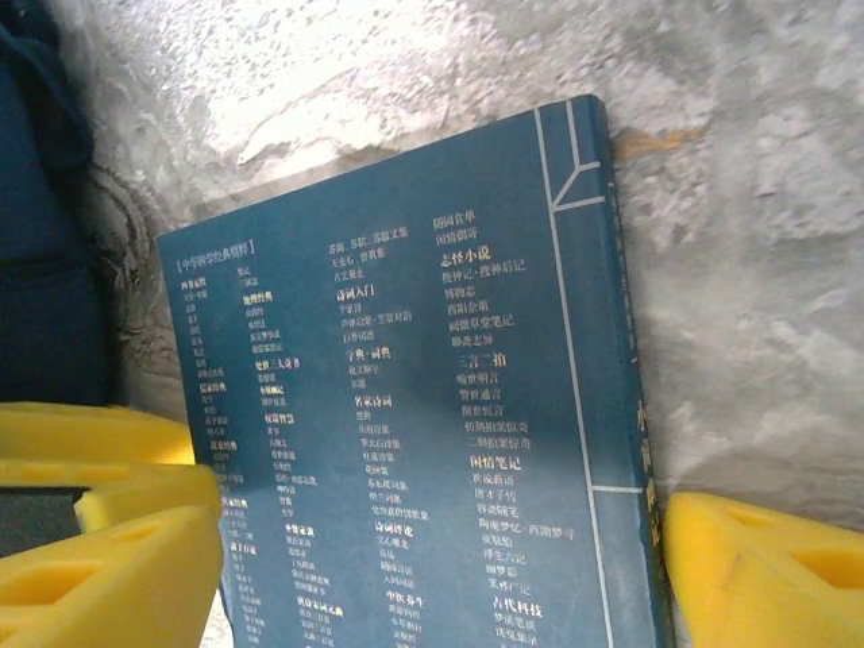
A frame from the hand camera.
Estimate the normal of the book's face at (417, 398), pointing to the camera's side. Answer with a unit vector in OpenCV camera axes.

x=-0.52, y=0.11, z=-0.85

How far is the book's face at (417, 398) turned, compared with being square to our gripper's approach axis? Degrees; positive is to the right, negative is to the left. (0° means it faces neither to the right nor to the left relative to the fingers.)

-32

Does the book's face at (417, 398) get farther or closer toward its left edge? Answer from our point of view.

Farther.

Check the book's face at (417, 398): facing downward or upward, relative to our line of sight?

Down.

